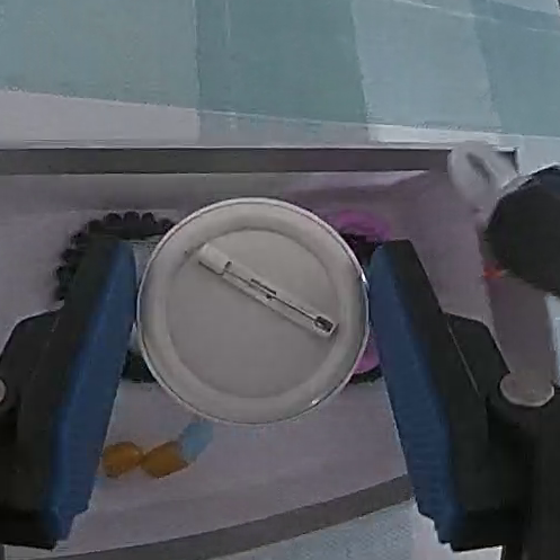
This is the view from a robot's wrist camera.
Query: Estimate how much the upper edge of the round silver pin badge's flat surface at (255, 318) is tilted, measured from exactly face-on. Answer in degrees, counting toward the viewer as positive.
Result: 0
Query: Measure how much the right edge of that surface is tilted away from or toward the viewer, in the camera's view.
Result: 3 deg away from the viewer
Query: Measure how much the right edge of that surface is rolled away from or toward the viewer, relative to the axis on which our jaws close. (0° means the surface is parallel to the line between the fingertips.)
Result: 2 deg away from the viewer
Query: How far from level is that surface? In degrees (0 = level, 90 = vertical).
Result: 24 deg
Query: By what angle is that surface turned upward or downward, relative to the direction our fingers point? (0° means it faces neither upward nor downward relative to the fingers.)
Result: 34 deg upward
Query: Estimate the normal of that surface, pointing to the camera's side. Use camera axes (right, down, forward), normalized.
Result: x=0.09, y=-0.06, z=-0.99
